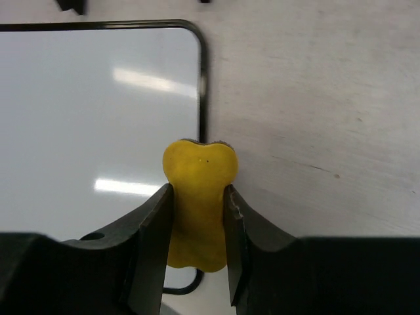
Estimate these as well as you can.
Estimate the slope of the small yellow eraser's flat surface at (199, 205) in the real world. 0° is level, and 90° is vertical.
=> 27°
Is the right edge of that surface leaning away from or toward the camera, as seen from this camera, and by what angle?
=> 5° toward
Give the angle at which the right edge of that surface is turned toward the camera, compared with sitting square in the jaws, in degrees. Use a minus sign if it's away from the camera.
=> 2
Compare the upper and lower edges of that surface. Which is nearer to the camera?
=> upper
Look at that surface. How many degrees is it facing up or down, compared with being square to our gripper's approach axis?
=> 43° up
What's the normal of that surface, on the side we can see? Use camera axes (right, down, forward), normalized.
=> (-0.05, 0.13, -0.99)
